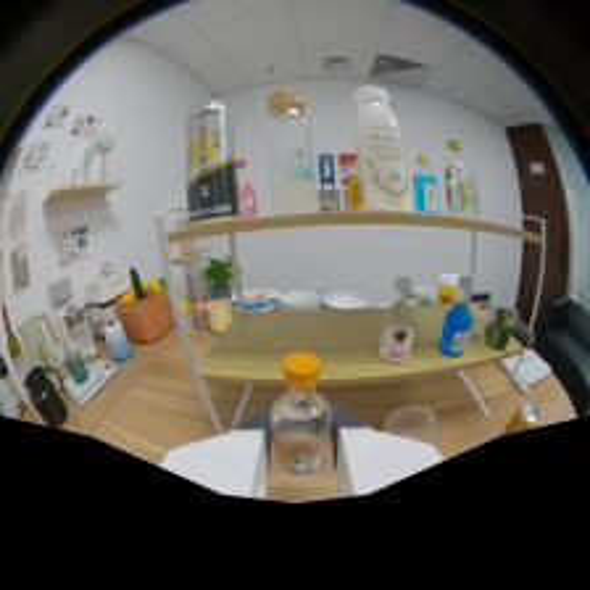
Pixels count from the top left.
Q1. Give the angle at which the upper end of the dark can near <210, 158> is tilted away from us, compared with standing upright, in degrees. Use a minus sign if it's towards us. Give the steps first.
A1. Ends: upper <211, 102>; lower <214, 217>
Axis, lower to upper (right, down, forward): [-0.07, -0.94, -0.33]
Up: [-0.07, -0.94, -0.32]
Result: 0

